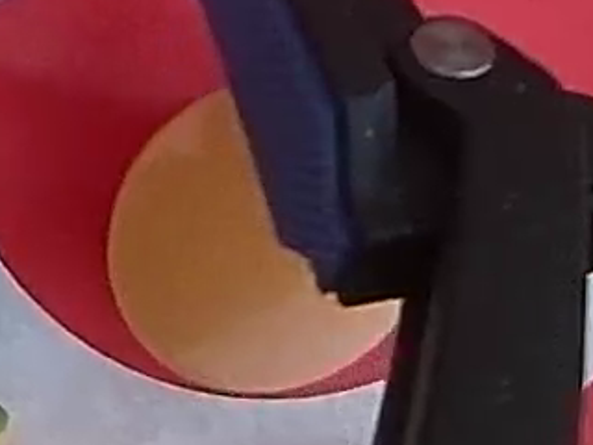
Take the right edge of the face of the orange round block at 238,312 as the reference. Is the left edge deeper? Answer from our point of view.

No.

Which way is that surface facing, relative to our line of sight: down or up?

Down.

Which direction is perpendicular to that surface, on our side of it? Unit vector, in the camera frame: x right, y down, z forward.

x=0.21, y=0.30, z=-0.93

